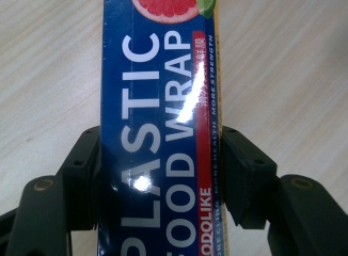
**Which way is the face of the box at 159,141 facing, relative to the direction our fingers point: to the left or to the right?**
Left.

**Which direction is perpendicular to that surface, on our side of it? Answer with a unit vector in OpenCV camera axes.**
(0.02, -0.18, -0.98)

